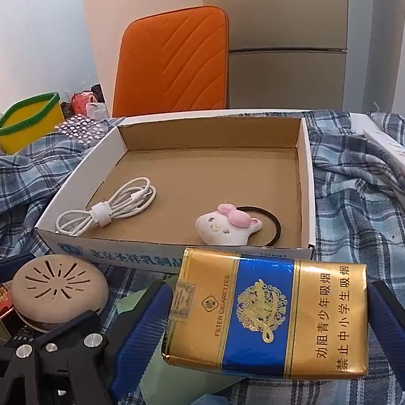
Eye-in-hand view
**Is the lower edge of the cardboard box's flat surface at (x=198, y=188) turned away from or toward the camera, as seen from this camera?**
Toward

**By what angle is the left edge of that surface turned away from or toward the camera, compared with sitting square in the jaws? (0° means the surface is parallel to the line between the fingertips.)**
1° away

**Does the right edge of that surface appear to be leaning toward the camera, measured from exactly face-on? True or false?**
True

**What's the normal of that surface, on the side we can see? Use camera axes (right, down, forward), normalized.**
(-0.19, -0.72, -0.67)

